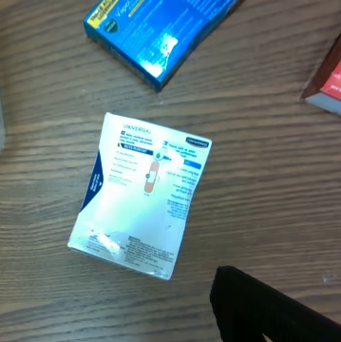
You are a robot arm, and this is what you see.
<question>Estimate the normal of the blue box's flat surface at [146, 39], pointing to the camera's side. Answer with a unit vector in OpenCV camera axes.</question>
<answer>x=0.11, y=0.09, z=-0.99</answer>
